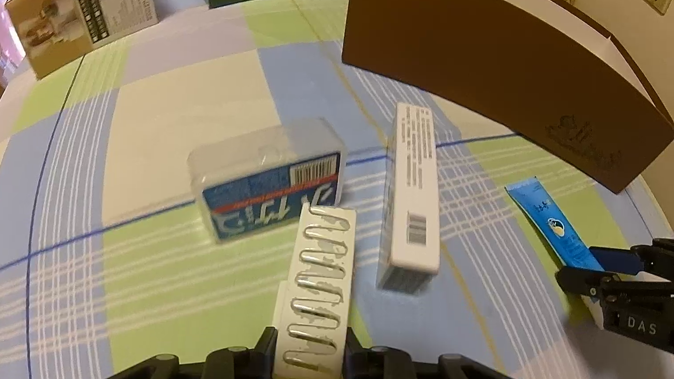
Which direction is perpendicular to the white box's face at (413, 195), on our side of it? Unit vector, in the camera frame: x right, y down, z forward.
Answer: (0.11, -0.59, -0.80)
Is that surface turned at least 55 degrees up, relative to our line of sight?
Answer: No
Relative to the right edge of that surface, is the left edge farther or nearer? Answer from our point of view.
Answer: Nearer
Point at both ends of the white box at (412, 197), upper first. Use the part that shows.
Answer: (411, 103) and (406, 292)
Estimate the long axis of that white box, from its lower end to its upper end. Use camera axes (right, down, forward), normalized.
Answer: (0.14, -0.80, 0.58)
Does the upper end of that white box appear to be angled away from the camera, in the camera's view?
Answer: Yes
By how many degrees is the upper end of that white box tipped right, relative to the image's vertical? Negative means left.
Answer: 1
